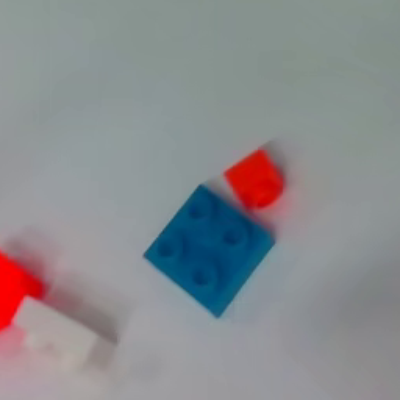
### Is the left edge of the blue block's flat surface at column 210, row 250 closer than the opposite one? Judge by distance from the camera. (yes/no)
no

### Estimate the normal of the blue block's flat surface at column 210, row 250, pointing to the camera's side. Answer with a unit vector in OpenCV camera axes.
(-0.29, -0.35, -0.89)

